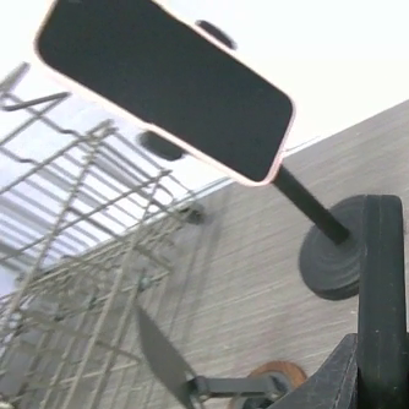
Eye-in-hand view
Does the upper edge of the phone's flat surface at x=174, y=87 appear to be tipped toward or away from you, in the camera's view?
away
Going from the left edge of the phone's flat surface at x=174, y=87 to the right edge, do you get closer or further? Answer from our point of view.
further
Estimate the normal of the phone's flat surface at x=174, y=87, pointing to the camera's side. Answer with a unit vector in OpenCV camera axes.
(0.28, -0.09, -0.96)
